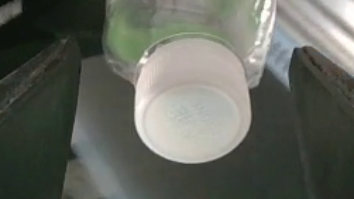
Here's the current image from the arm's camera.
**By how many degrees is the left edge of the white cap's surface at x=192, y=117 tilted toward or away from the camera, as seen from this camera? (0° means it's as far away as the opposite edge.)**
2° toward

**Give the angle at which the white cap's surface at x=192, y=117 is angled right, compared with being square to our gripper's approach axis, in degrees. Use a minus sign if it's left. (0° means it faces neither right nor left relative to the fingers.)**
2

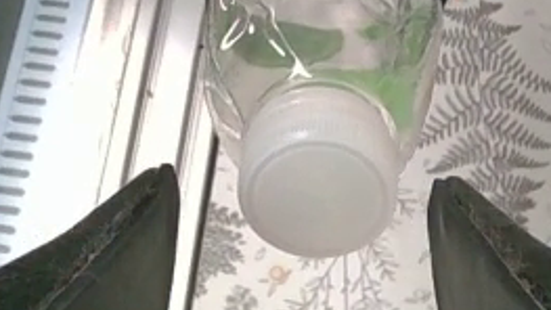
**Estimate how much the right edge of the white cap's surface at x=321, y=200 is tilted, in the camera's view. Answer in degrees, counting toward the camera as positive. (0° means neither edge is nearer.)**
-5

